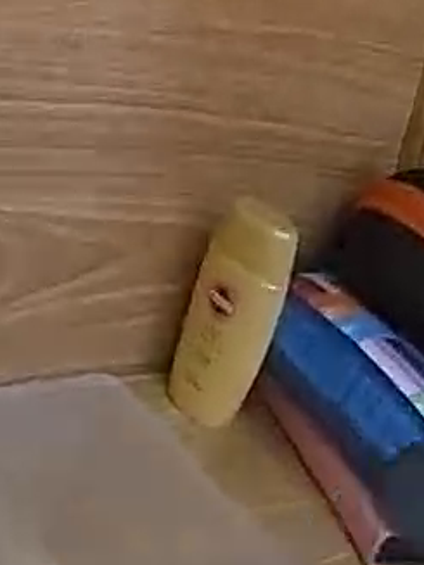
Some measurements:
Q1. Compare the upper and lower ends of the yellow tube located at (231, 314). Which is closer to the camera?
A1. the upper end

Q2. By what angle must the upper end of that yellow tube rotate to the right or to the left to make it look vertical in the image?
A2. turn it to the left by 19 deg

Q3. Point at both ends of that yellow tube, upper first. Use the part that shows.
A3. (266, 205) and (191, 421)

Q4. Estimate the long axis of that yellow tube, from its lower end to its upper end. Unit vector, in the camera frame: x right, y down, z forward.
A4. (0.33, -0.87, -0.38)

